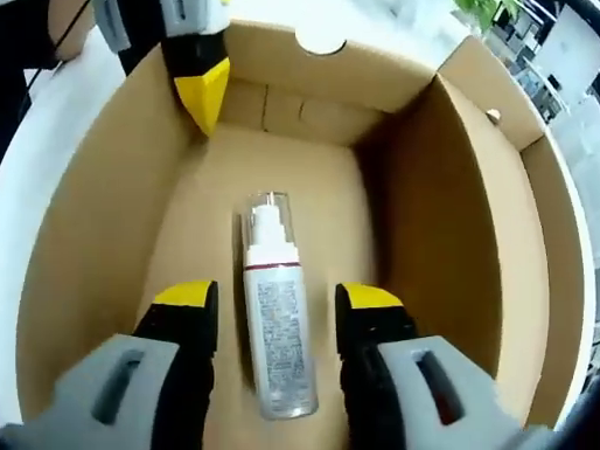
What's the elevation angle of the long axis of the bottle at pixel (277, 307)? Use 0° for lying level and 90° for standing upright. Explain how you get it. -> Ends: upper (264, 192); lower (289, 418)
Axis, lower to upper (right, down, forward): (-0.15, -0.95, 0.29)
Up: (0.22, -0.33, -0.92)
Result: 1 degree
